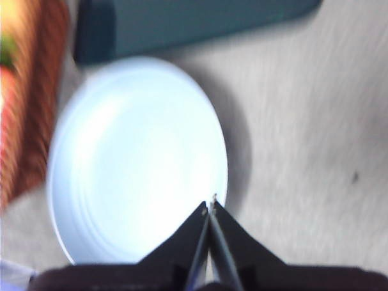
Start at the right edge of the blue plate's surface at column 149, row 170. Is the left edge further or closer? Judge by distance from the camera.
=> further
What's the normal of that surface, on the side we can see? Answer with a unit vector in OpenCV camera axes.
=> [-0.53, -0.13, -0.84]
